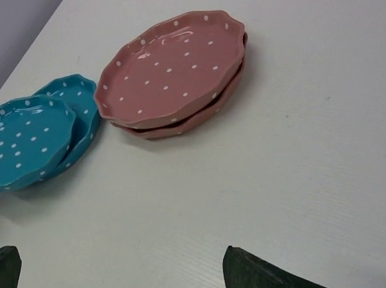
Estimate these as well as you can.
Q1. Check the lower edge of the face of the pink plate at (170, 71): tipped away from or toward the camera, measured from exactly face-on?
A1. Toward.

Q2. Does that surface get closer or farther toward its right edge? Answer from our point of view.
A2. Closer.

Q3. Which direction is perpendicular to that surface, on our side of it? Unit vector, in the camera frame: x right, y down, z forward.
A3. x=-0.33, y=-0.63, z=-0.70

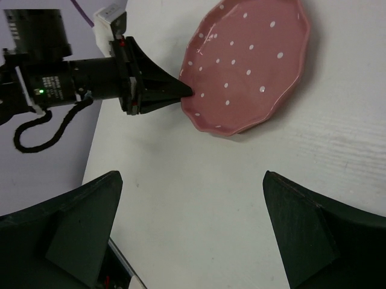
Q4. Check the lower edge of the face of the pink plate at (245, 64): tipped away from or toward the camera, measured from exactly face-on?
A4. Toward.

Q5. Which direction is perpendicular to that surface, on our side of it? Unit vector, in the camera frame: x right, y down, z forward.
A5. x=-0.71, y=-0.15, z=-0.68

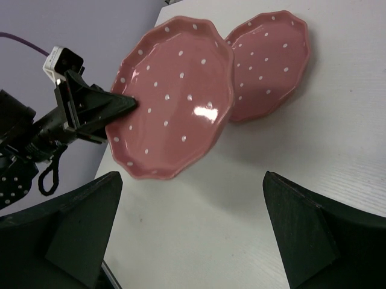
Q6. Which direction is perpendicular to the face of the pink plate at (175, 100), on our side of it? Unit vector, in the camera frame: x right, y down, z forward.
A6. x=-0.63, y=-0.19, z=-0.75

